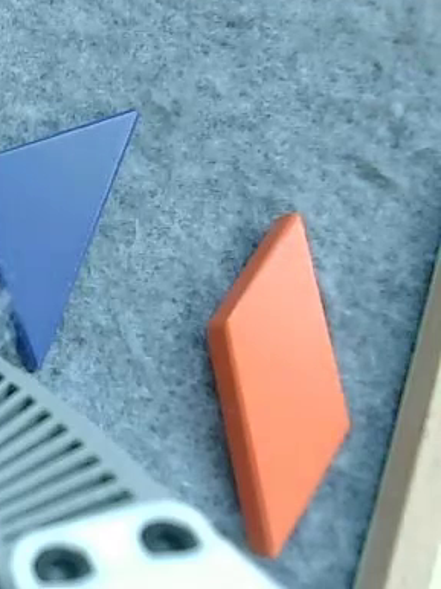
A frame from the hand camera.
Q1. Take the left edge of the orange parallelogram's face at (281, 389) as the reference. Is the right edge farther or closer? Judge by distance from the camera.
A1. farther

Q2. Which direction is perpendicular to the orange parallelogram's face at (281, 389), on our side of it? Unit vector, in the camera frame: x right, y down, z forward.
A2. (0.51, -0.13, -0.85)

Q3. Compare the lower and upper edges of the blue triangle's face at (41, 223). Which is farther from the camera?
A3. upper

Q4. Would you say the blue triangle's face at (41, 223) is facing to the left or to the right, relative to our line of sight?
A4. right

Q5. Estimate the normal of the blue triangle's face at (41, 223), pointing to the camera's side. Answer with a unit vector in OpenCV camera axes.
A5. (0.49, -0.13, -0.86)

